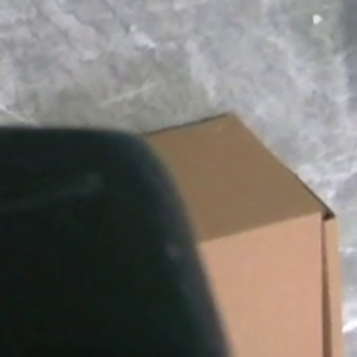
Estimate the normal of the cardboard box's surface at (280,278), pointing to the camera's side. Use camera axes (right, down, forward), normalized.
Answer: x=0.47, y=0.59, z=-0.65
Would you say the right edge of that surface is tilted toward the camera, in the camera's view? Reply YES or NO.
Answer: NO
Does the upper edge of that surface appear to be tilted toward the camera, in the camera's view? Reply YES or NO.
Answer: YES
